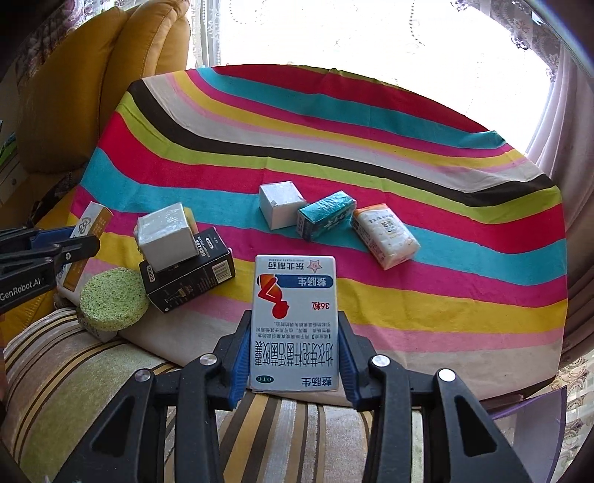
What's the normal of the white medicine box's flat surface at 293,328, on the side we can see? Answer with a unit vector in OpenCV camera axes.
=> (0.04, -0.48, -0.88)
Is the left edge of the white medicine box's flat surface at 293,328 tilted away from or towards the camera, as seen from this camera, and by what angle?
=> Towards by 2 degrees
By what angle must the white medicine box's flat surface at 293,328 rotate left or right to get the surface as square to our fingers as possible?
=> Turn it left by 2 degrees
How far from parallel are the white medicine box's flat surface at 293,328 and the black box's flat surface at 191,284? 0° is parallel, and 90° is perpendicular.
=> 79 degrees
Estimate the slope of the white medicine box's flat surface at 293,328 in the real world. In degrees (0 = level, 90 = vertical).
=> 12 degrees
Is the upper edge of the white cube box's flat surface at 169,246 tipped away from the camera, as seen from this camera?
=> No
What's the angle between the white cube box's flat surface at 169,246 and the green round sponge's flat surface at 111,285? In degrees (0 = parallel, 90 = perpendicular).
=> 80 degrees
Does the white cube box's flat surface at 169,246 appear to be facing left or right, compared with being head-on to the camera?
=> Right
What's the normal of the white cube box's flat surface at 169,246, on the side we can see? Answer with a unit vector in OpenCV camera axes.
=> (0.53, 0.61, -0.59)
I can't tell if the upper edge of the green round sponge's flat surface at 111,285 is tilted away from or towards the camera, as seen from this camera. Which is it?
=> Away
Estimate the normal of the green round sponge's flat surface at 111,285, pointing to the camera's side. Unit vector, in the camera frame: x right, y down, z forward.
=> (0.23, -0.88, -0.41)
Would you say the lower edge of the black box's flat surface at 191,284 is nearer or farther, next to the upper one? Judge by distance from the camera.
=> Farther
